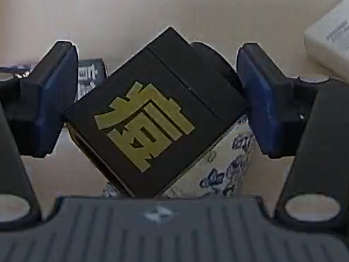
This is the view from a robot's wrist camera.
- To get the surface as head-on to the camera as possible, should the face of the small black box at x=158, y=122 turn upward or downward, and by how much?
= turn it 16 degrees down
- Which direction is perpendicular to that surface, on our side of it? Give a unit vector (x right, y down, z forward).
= x=0.06, y=-0.26, z=-0.96
